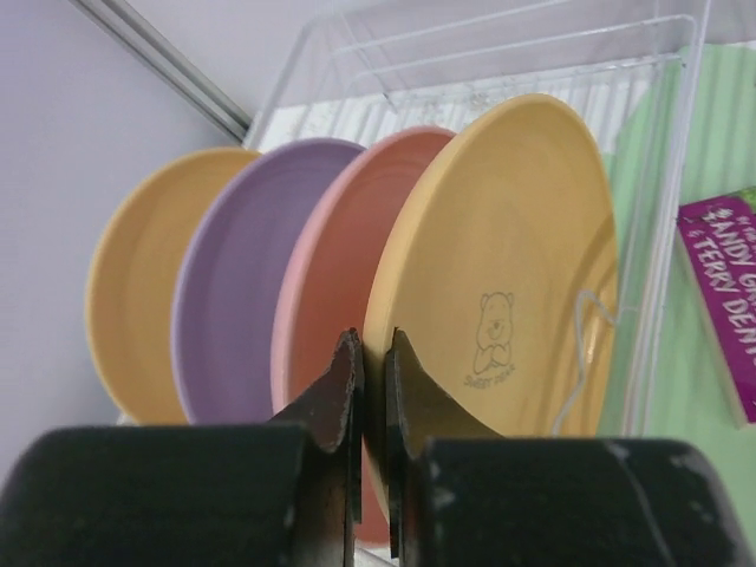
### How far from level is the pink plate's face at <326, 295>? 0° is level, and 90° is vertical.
90 degrees

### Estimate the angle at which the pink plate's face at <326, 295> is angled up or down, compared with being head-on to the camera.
5 degrees down

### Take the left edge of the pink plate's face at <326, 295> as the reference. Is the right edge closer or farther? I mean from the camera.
farther

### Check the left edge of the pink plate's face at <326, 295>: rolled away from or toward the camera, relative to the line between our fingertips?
toward the camera

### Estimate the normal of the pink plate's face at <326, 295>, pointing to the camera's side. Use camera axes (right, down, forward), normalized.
(0.83, 0.04, -0.56)

